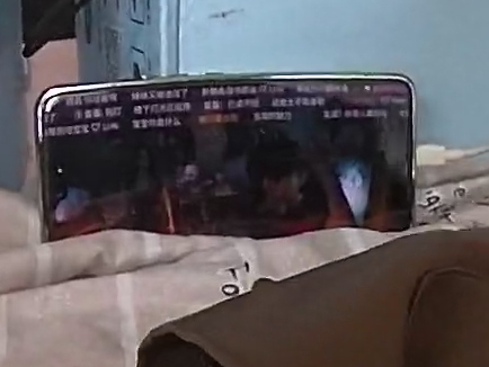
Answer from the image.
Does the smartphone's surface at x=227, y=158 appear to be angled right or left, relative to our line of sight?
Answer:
Right.
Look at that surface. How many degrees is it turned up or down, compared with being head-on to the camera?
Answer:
0 degrees.
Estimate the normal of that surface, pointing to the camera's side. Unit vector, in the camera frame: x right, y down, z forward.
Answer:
x=0.27, y=0.03, z=-0.96
